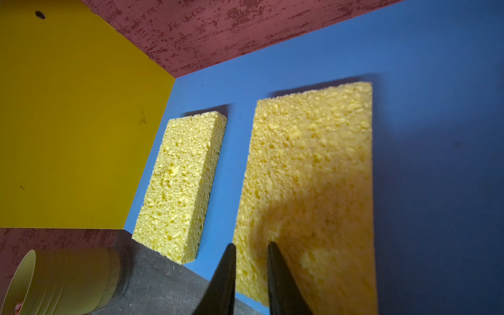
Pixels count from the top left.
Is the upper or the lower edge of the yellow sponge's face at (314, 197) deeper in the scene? the upper edge
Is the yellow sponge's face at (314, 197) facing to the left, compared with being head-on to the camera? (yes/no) yes
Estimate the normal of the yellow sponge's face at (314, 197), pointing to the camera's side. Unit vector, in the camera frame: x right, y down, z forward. x=-0.49, y=-0.33, z=-0.81
